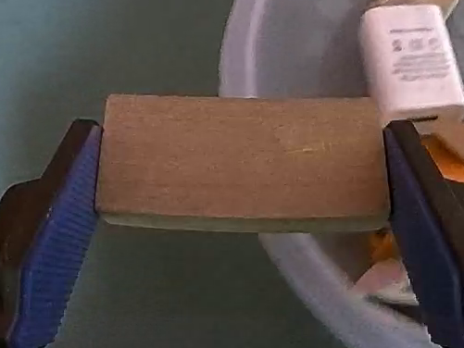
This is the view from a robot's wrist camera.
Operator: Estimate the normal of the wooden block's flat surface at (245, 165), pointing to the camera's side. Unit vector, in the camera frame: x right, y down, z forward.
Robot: (0.01, -0.21, -0.98)
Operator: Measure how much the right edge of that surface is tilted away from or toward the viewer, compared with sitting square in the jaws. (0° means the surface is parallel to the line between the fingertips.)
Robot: 1° away from the viewer
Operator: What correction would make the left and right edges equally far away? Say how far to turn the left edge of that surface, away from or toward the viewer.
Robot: turn it 2° away from the viewer
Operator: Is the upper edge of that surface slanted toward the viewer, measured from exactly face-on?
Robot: no
